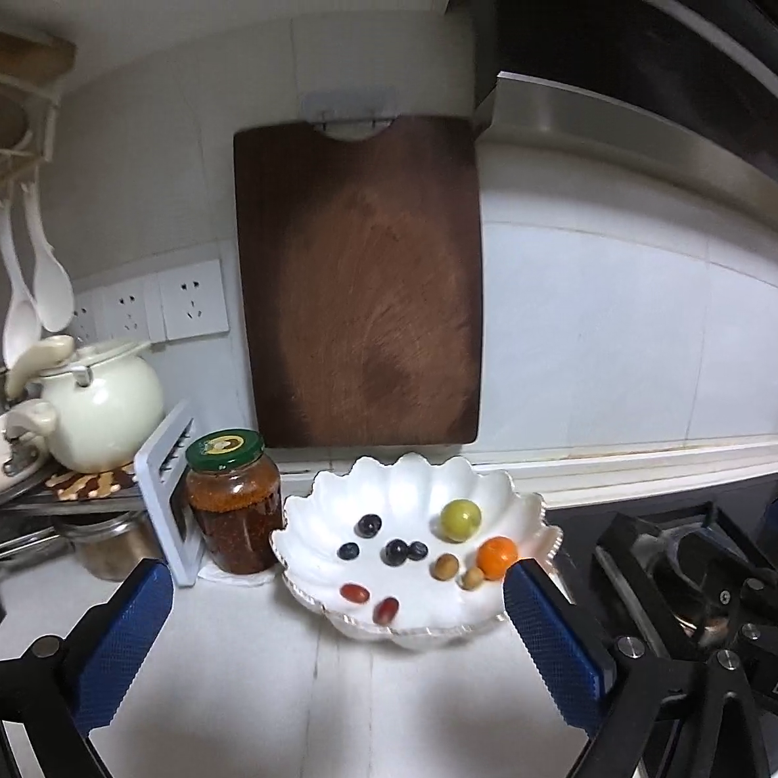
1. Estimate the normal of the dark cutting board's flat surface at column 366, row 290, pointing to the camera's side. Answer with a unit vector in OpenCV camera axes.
x=0.05, y=0.29, z=-0.96
